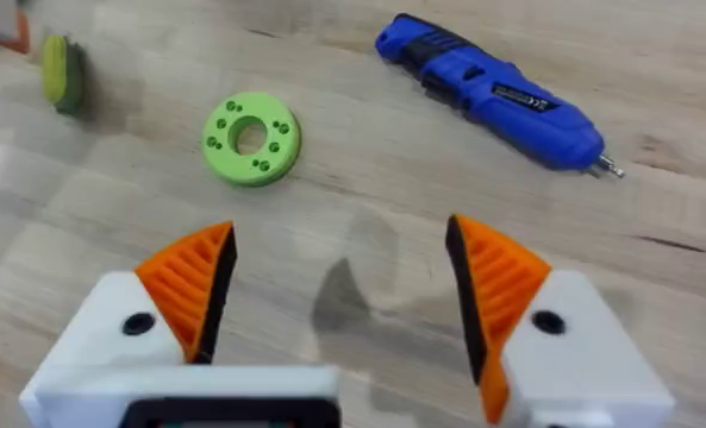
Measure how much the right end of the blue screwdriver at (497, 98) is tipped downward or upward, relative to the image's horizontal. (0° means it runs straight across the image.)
34 degrees downward
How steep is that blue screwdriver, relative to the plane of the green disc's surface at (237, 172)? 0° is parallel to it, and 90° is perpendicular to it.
0 degrees
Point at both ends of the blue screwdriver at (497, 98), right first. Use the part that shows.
(620, 179) and (385, 24)
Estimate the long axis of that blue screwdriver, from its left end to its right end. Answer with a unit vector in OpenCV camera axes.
(0.76, 0.62, -0.19)
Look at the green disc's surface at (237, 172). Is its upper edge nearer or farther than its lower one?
farther
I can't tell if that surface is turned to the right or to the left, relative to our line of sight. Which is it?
to the left
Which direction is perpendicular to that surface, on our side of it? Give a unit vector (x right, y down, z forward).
(-0.10, -0.18, -0.98)
